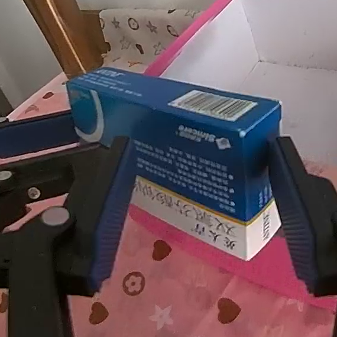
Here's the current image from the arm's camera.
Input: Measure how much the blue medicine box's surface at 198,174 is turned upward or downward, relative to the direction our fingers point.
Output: 5° downward
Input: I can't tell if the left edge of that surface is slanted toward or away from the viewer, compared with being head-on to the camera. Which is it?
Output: away from the viewer
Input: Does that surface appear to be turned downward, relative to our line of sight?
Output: yep
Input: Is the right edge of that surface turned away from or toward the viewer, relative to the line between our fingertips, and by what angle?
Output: 38° toward the viewer
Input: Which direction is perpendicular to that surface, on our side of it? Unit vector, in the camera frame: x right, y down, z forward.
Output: x=-0.66, y=0.48, z=-0.57
